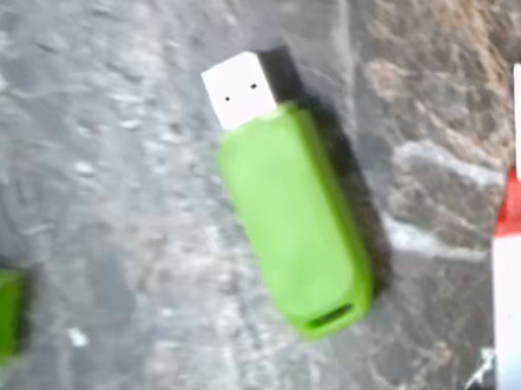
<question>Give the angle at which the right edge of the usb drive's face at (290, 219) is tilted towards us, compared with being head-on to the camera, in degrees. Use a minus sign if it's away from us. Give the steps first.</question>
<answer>Normal (right, down, forward): [-0.41, 0.20, -0.89]
Result: 23</answer>
